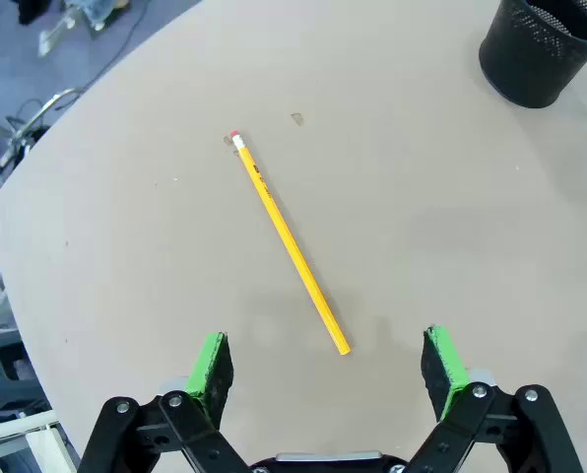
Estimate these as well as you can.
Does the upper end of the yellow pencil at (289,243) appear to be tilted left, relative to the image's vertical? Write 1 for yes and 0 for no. 1
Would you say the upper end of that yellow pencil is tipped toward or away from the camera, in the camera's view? Away
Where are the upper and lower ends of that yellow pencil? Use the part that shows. (234,131) and (346,353)
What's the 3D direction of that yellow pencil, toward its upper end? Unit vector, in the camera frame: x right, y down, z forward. [-0.45, -0.87, 0.19]
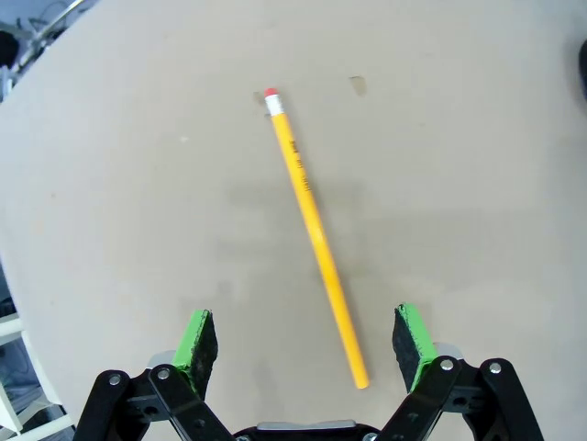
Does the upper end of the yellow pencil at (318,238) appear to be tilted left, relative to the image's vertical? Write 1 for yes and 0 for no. 1
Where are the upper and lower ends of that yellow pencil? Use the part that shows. (269,88) and (363,388)
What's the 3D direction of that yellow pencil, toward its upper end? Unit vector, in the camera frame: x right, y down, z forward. [-0.31, -0.95, -0.01]
